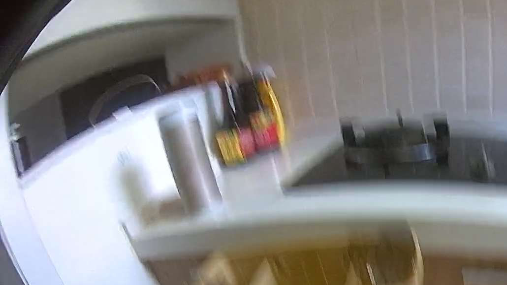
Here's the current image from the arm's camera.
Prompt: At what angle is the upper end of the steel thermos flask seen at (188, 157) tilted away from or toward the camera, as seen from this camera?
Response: 7 degrees toward the camera

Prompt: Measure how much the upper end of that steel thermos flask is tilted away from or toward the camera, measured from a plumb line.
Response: 1 degree toward the camera

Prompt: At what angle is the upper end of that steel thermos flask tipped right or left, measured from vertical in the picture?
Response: 17 degrees left

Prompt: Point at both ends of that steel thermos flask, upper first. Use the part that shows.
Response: (174, 104) and (206, 210)

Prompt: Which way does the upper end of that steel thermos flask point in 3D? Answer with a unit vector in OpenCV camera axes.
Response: [-0.27, -0.95, -0.15]

